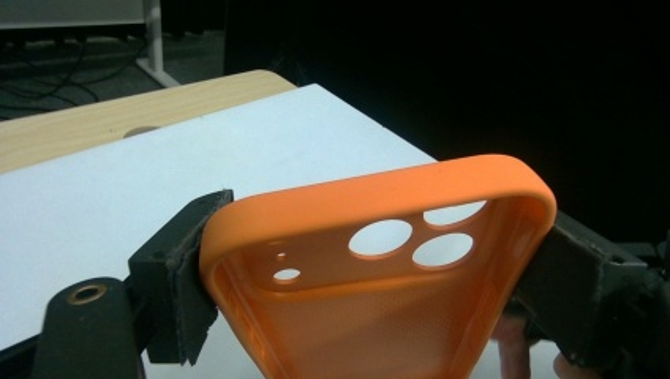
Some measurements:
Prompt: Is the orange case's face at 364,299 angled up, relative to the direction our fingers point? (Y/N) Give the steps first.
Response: Normal (right, down, forward): x=0.08, y=0.63, z=-0.77
Fingers: x=0.00, y=-0.30, z=0.95
Result: N

